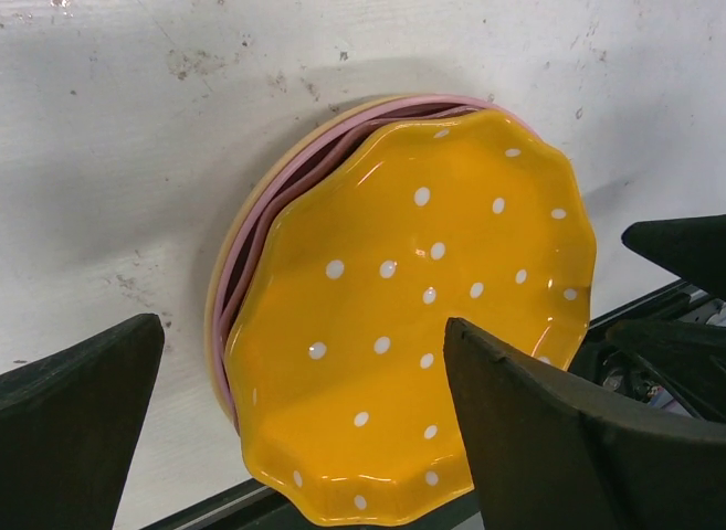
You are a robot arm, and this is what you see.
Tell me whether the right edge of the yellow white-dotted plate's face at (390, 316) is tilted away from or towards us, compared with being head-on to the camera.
Away
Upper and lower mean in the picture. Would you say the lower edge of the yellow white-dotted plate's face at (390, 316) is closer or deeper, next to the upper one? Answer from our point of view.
Deeper
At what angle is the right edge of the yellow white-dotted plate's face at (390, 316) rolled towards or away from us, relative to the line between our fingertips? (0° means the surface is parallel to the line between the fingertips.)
Away by 26°
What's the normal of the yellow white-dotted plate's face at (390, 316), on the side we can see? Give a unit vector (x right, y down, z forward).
x=0.51, y=0.29, z=-0.81
